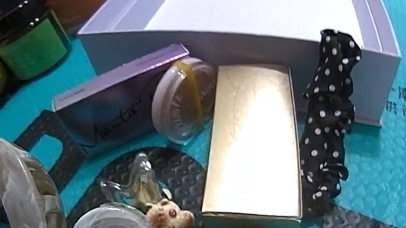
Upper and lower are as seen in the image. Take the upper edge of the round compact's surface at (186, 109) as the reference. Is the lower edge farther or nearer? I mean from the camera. Farther
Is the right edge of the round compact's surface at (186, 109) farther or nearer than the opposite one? Farther
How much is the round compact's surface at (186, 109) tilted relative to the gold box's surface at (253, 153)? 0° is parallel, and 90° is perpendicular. 84 degrees
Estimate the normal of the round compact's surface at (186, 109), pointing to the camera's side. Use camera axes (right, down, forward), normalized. [0.68, 0.40, -0.62]
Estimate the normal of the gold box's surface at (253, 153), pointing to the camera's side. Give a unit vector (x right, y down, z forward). [-0.12, -0.67, -0.73]
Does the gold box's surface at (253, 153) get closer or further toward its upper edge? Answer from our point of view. Further
